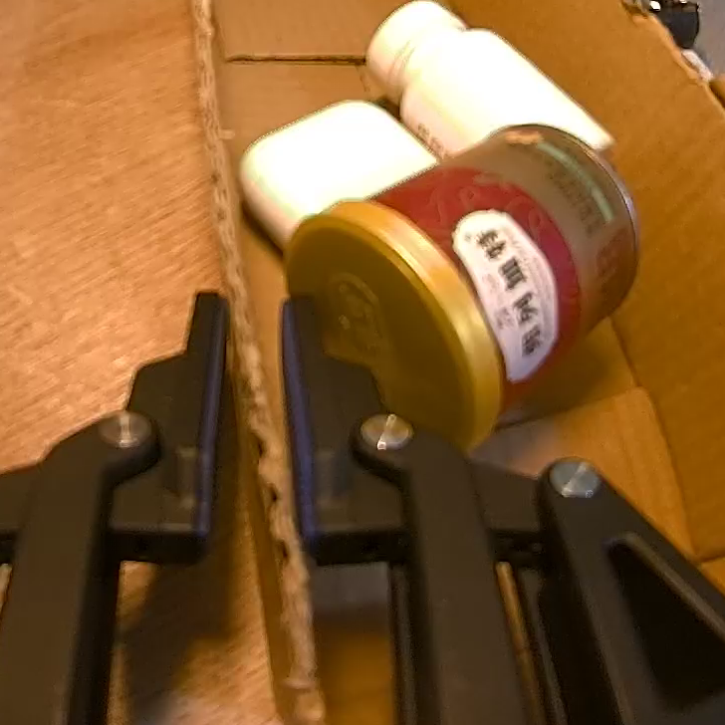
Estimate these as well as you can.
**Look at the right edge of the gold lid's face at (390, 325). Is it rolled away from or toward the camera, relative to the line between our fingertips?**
Toward

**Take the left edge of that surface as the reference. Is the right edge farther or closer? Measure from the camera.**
Closer

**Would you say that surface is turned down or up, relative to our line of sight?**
Down

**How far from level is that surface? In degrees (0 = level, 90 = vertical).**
83°

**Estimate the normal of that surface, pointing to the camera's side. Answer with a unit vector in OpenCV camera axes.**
[-0.69, 0.47, -0.55]

